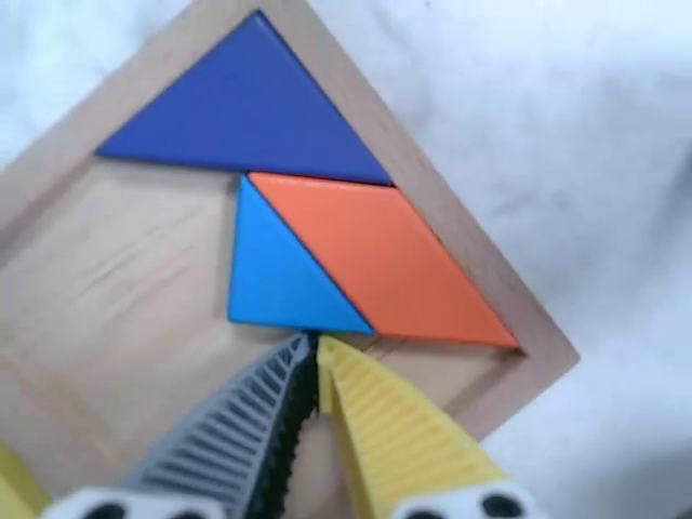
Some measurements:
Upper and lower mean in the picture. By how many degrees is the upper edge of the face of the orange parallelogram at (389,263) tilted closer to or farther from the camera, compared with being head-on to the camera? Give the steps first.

Normal (right, down, forward): x=0.06, y=0.08, z=-0.99
Result: closer by 5 degrees

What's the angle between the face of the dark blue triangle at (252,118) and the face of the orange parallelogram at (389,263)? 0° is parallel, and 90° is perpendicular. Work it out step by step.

Normal (right, down, forward): x=0.04, y=0.10, z=-0.99
Other normal: x=0.06, y=0.08, z=-0.99
Result: 2 degrees

